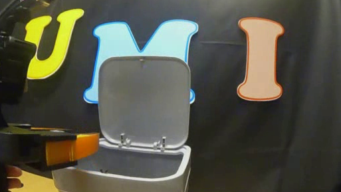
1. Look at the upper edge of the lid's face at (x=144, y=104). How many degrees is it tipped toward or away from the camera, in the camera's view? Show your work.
Normal (right, down, forward): x=-0.20, y=0.13, z=-0.97
Result: Toward by 11°.
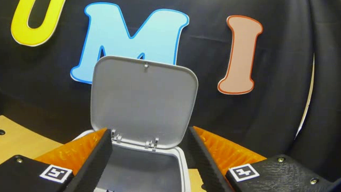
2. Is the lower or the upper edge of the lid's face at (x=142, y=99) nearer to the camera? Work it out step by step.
Normal (right, down, forward): x=-0.03, y=0.38, z=-0.93
Result: Upper.
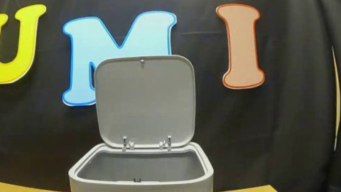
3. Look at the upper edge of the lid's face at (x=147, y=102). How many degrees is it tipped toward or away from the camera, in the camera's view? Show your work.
Normal (right, down, forward): x=0.01, y=0.21, z=-0.98
Result: Toward by 14°.
